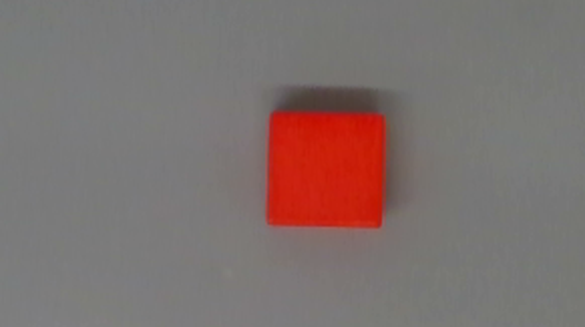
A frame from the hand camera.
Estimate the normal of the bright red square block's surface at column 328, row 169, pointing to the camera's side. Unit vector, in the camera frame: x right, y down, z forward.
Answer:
[0.04, -0.04, -1.00]
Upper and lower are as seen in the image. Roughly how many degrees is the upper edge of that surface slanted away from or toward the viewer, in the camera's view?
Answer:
2 degrees away
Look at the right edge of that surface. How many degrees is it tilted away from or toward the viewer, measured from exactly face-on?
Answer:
4 degrees away
